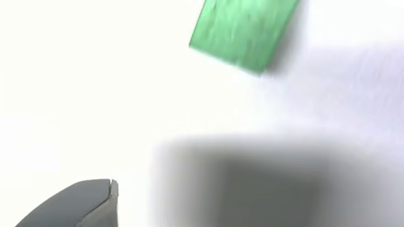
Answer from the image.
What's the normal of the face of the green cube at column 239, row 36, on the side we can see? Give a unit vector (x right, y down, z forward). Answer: x=-0.15, y=0.21, z=-0.97
